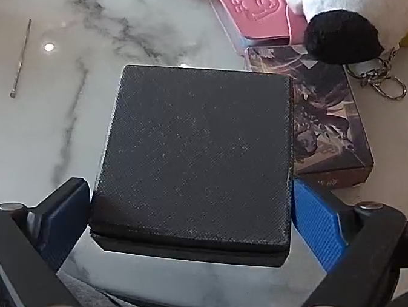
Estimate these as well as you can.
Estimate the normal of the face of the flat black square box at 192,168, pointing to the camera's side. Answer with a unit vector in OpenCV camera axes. (-0.02, -0.44, -0.90)
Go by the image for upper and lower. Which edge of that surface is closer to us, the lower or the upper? lower
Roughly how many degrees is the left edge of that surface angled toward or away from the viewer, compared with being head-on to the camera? away by 3 degrees
